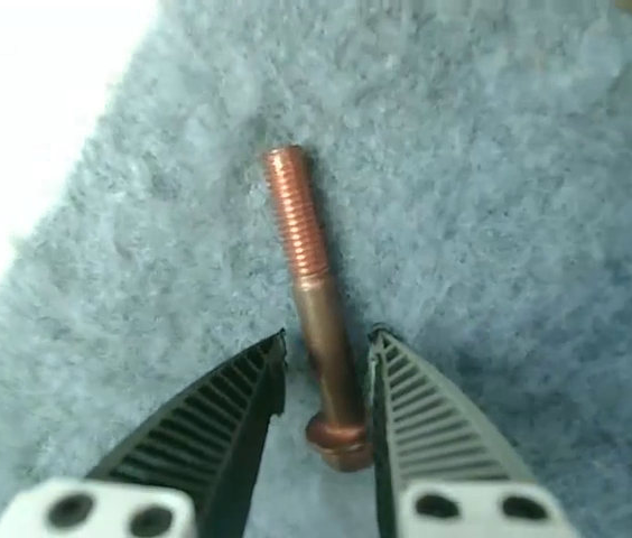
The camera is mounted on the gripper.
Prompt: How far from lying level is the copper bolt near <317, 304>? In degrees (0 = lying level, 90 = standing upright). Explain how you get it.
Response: Ends: upper <284, 146>; lower <352, 470>
Axis, lower to upper (right, down, forward): x=-0.20, y=-0.95, z=-0.23
Up: x=-0.08, y=0.34, z=-0.94
Result: 6°.

